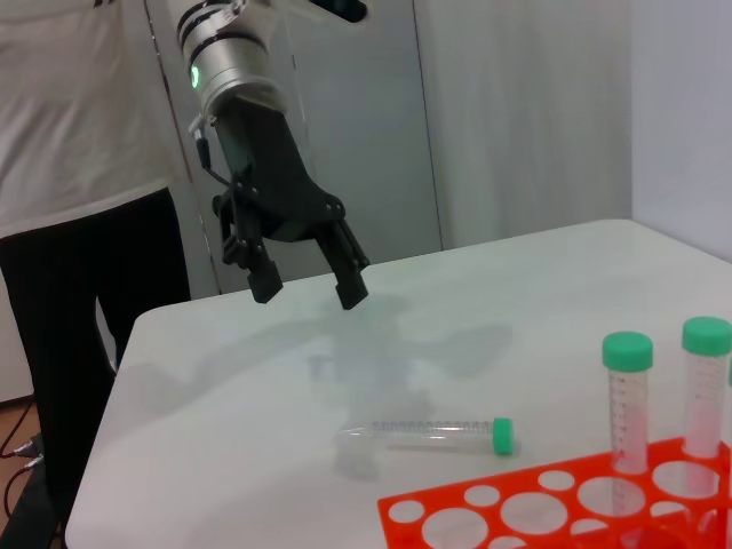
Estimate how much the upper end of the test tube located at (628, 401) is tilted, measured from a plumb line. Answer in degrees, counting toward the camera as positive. 7
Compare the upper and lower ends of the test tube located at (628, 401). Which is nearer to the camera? the upper end
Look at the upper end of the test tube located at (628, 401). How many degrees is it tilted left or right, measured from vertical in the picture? 1 degree left
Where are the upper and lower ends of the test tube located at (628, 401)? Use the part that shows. (627, 332) and (629, 473)
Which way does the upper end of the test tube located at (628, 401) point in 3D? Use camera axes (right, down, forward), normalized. (-0.17, -0.88, -0.44)
